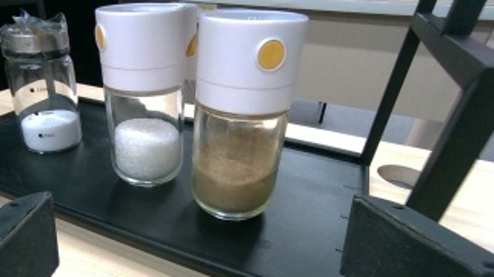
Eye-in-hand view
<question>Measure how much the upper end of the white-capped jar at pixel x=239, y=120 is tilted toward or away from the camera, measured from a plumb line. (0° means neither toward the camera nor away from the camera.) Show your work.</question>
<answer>Ends: upper x=254, y=10; lower x=225, y=218
Axis, lower to upper (right, down, forward): [0.12, -0.90, -0.41]
Up: [0.13, -0.91, -0.39]
Result: Toward by 1 degree.</answer>
